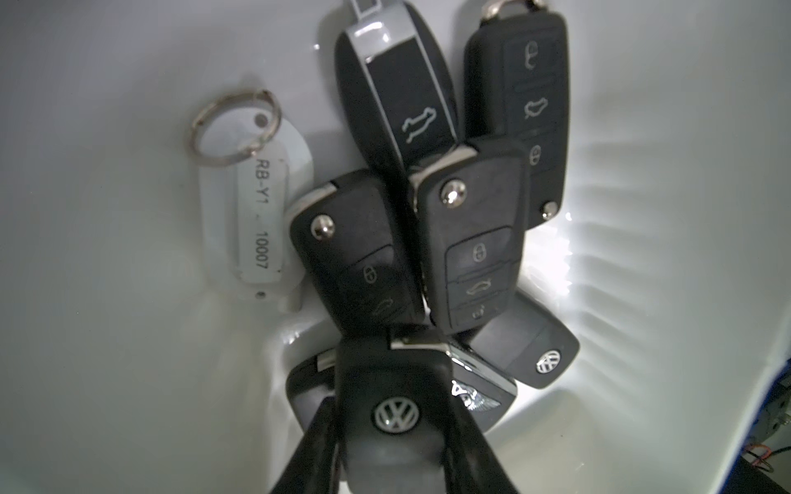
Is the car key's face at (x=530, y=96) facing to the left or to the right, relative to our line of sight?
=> Right.
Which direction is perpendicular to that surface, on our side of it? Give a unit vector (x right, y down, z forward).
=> x=0.22, y=0.33, z=-0.92
